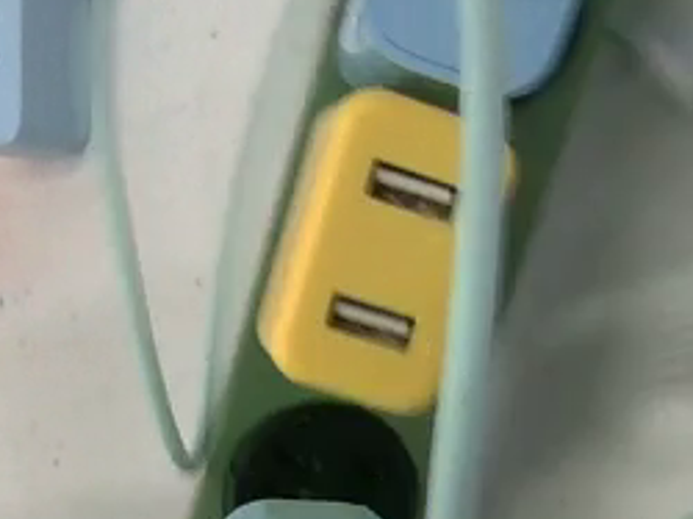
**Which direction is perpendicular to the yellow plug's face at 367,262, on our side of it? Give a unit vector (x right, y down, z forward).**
x=0.04, y=0.02, z=-1.00

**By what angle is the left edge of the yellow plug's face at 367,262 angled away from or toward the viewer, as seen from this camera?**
3 degrees toward

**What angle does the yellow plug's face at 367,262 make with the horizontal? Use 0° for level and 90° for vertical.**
46 degrees

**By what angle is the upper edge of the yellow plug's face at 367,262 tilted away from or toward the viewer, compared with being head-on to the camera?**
1 degree toward

